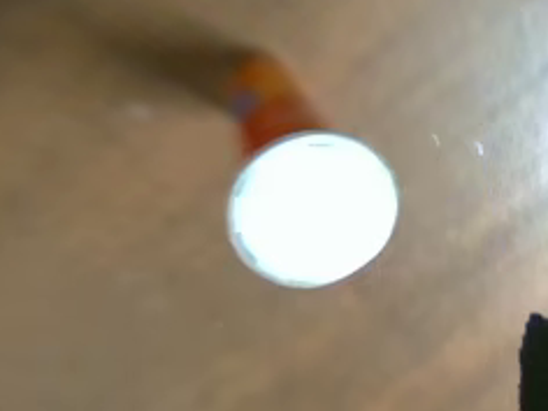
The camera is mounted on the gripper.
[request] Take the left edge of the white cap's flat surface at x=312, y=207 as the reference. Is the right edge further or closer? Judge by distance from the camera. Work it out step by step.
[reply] Normal (right, down, forward): x=0.19, y=0.23, z=-0.95
Result: Further
